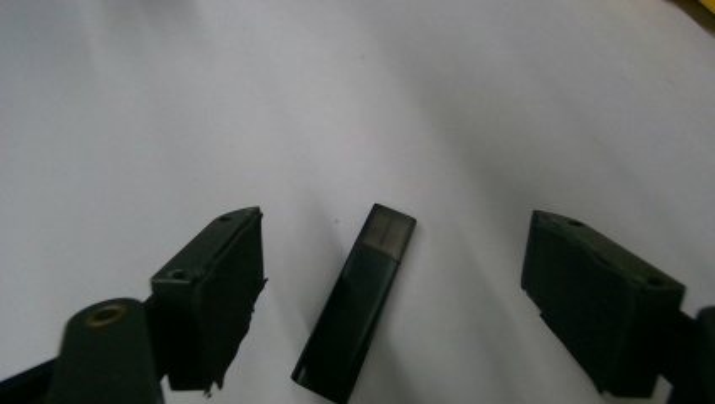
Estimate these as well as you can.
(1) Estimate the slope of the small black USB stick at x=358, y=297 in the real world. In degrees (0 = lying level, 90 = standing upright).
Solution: 1 degree
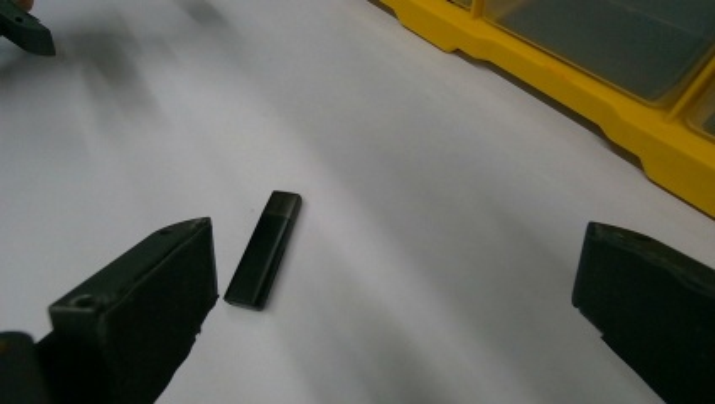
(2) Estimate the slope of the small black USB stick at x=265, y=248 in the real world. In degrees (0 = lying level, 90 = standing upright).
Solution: 1 degree
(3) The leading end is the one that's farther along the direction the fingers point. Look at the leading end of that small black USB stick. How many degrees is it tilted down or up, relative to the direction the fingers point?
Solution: Up by 41 degrees
